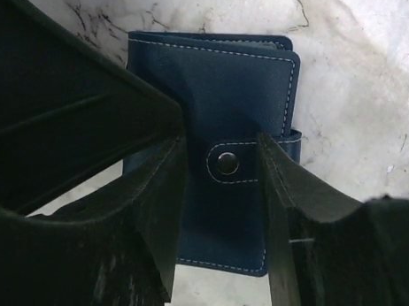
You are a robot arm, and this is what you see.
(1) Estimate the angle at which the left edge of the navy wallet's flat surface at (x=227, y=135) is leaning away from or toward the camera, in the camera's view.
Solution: 3° away from the camera
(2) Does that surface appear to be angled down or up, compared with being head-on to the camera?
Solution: Down
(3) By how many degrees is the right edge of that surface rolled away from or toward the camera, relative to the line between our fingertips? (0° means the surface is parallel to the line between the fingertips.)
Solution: 1° toward the camera
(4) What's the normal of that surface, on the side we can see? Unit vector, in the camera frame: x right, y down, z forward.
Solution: x=-0.11, y=0.26, z=-0.96
